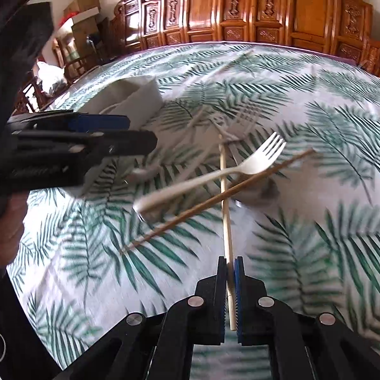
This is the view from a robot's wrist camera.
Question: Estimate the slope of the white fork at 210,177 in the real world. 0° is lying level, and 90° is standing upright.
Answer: 2 degrees

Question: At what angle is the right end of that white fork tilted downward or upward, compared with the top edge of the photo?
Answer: 20 degrees up

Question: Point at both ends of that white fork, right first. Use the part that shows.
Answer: 289,151 and 133,208

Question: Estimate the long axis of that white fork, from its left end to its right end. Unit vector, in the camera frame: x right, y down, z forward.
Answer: x=0.93, y=-0.35, z=-0.08

